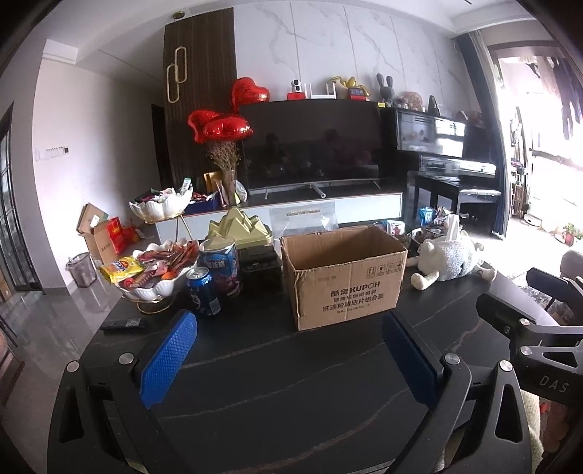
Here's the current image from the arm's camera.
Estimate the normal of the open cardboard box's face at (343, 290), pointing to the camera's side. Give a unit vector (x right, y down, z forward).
[0.17, 0.40, -0.90]
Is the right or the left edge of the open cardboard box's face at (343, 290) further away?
Right.
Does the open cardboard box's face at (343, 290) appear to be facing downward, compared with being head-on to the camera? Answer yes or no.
Yes.
